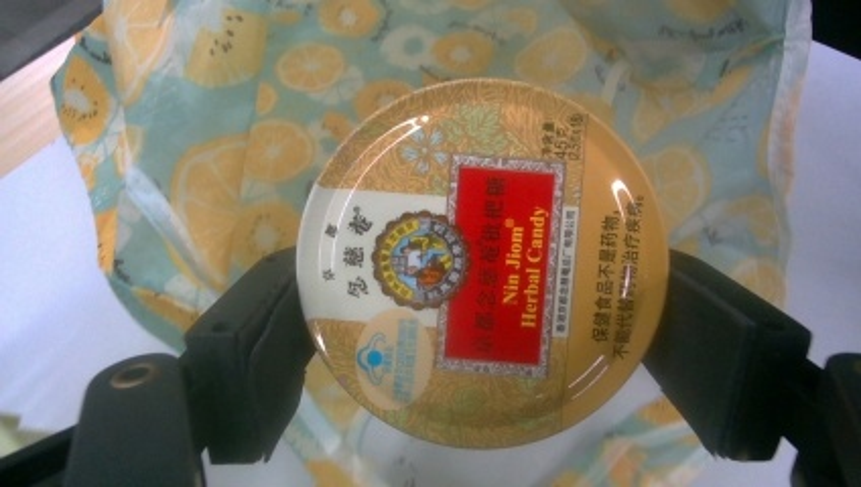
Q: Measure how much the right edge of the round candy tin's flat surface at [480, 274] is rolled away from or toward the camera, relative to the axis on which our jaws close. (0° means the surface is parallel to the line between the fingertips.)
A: 2° away
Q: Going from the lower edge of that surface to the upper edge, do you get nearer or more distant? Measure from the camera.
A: nearer
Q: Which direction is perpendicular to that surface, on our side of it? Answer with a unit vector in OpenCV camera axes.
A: (0.04, 0.08, -1.00)
